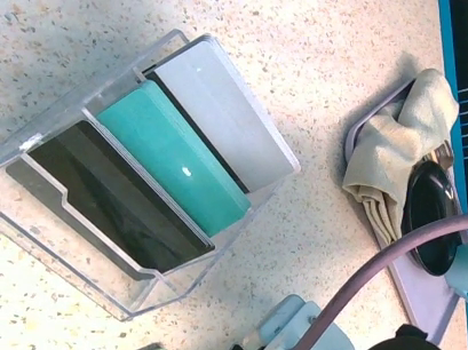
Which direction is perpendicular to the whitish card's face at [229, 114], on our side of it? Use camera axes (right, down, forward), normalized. (-0.23, 0.53, -0.81)
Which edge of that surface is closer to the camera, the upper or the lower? upper
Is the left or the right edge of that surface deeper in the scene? left
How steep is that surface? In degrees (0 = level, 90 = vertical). 68°
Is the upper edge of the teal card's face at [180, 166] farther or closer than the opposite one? closer
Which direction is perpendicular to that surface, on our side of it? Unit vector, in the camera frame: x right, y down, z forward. (0.11, 0.32, -0.94)
